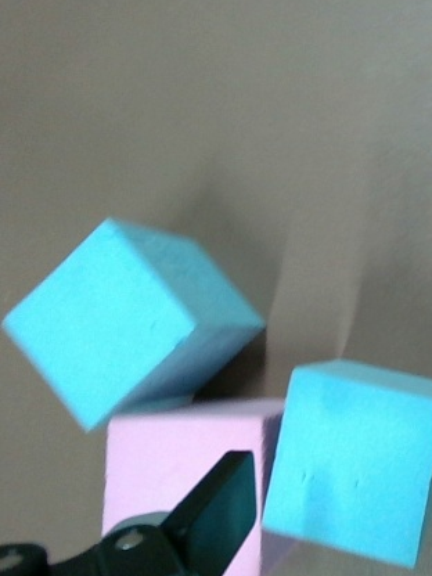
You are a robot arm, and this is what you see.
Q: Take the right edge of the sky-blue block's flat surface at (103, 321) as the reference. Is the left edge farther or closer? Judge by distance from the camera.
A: farther
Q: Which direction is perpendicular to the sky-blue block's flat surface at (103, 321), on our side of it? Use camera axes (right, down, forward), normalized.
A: (-0.48, -0.07, -0.88)
